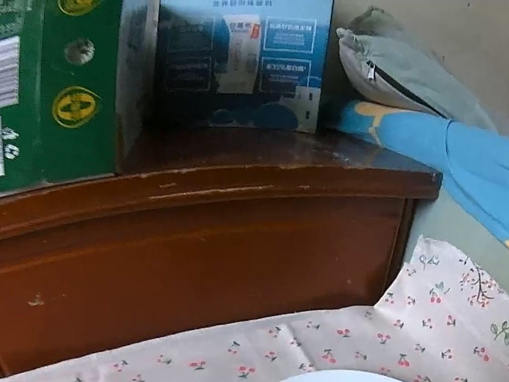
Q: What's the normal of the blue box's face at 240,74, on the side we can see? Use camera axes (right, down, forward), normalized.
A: (-0.14, 0.28, -0.95)
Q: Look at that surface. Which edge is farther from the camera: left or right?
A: Left
